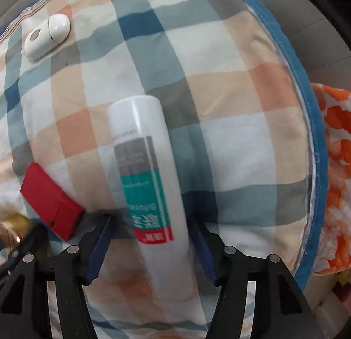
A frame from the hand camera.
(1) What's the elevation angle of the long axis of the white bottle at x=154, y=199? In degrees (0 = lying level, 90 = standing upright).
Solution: 1°
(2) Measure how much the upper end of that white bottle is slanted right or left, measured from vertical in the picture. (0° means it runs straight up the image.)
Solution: 13° left
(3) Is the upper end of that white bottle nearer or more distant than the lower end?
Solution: Nearer
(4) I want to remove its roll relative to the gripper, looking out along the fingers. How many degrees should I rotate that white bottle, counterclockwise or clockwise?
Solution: Turn it 13° clockwise
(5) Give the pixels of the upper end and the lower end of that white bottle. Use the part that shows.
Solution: x=131, y=96 and x=177, y=301
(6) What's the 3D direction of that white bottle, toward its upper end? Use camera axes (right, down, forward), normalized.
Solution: x=-0.20, y=-0.97, z=-0.11
